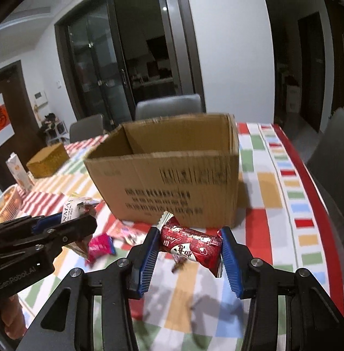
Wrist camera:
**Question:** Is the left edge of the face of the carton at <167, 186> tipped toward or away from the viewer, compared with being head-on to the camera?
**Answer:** away

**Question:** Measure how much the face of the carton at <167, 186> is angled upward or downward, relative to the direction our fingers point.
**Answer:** down by 29 degrees

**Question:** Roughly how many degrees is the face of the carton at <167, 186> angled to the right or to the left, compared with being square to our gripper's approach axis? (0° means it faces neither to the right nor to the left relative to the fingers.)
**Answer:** left by 12 degrees

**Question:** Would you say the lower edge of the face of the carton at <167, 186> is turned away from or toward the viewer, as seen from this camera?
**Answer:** away

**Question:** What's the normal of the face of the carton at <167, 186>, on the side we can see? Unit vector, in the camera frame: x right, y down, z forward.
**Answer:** x=-0.26, y=0.63, z=-0.73

